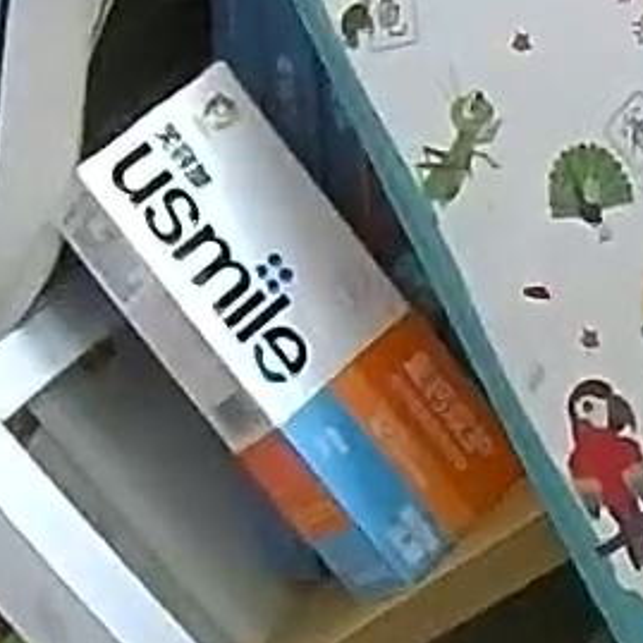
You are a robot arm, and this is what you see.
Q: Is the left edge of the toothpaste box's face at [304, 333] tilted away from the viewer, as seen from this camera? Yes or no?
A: no
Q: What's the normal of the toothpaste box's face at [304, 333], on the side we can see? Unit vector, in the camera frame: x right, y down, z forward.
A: x=0.29, y=-0.20, z=-0.94
